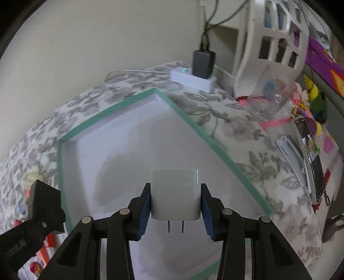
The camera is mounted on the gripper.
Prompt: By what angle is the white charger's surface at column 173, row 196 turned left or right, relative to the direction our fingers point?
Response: 5° left

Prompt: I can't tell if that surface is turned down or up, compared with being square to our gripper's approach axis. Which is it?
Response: Up

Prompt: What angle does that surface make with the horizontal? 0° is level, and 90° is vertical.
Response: 20°

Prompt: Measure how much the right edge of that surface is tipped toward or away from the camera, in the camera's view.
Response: 5° toward the camera

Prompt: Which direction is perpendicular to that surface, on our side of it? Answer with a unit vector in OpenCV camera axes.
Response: [-0.09, -0.30, -0.95]

